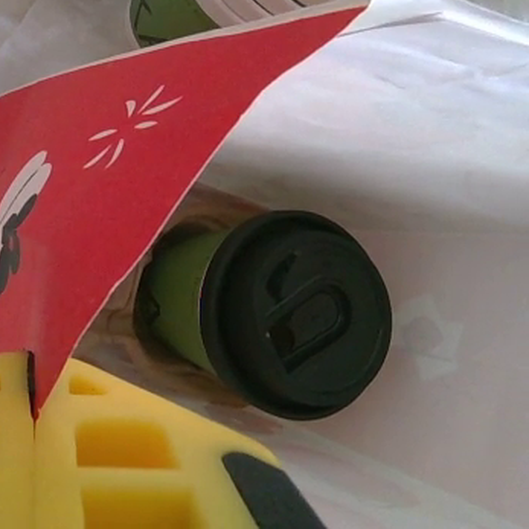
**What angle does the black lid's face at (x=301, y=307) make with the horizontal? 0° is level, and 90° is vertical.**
8 degrees.

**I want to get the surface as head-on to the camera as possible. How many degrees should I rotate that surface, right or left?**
Turn it 32 degrees left.

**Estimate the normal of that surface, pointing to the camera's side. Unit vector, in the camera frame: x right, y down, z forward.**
[0.49, -0.01, -0.87]

